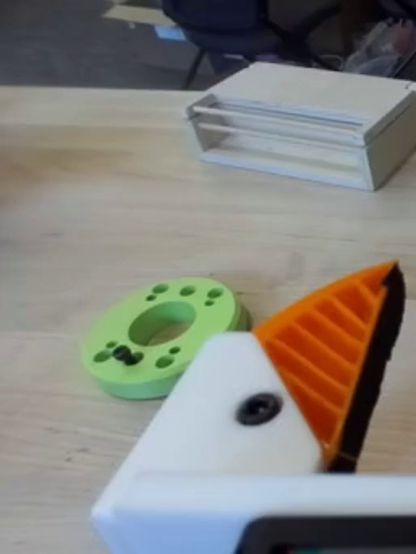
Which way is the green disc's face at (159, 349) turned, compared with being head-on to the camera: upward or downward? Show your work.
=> Normal (right, down, forward): (-0.32, -0.74, -0.60)
Result: up
